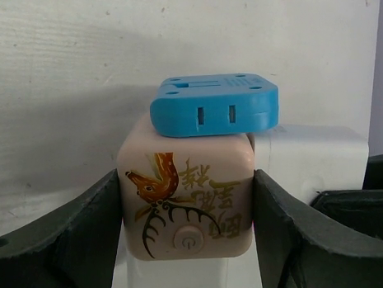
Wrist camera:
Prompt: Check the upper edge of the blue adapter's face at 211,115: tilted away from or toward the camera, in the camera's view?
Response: toward

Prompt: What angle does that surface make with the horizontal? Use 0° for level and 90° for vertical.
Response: 43°

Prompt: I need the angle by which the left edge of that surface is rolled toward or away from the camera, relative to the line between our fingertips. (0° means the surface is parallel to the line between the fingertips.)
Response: 5° toward

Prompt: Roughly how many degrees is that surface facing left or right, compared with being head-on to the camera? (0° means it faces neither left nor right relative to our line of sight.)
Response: 7° right

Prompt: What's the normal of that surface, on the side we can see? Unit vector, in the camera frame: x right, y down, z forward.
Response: [0.06, 0.32, -0.94]

